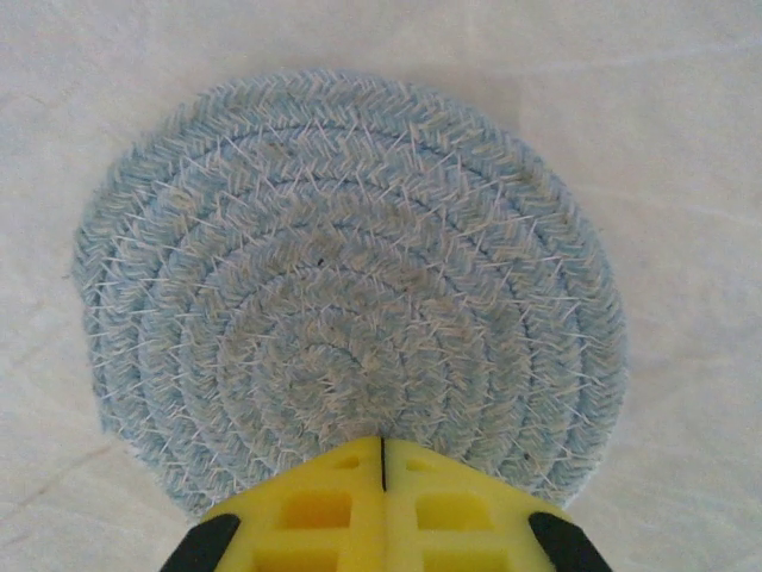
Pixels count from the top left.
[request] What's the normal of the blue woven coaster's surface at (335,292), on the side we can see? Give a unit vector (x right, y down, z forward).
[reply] [-0.09, 0.29, -0.95]
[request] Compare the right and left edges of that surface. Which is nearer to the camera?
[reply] right
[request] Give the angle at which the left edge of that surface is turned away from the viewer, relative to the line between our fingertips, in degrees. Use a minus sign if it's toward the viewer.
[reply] 5
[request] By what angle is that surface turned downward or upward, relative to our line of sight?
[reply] down by 18°
